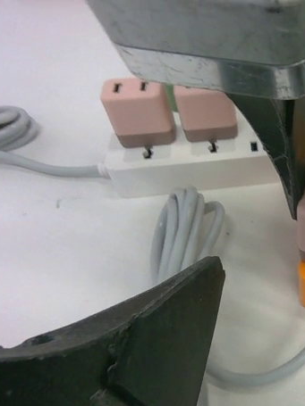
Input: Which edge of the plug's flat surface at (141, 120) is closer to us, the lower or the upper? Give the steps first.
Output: Normal (right, down, forward): [-0.08, 0.73, -0.67]
Result: upper
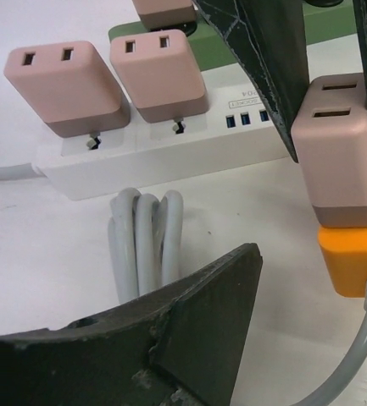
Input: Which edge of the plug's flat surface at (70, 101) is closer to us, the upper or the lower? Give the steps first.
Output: Normal (right, down, forward): [0.03, 0.77, -0.64]
Result: upper
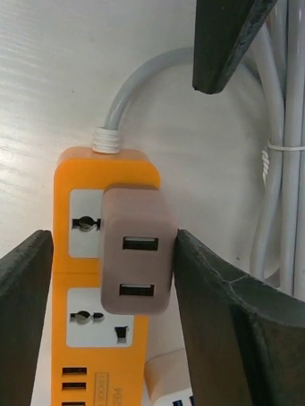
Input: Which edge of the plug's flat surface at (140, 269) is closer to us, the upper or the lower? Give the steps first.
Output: Normal (right, down, forward): [0.10, 0.27, -0.96]
Result: upper
